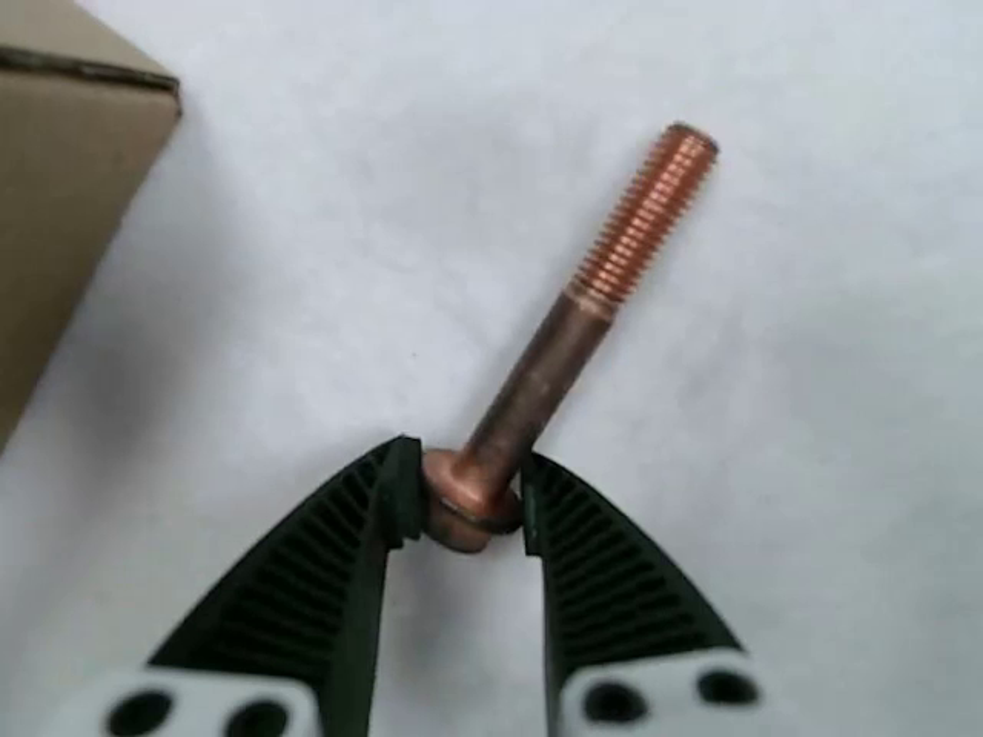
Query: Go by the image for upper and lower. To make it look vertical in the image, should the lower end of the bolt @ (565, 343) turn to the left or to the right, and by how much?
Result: Turn it 32° right
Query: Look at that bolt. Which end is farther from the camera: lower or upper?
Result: Lower
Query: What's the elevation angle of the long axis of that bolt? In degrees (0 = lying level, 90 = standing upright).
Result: 4°
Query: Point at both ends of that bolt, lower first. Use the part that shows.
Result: (440, 543) and (698, 129)
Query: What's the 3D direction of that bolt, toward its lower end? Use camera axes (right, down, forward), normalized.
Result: [-0.51, 0.84, 0.21]
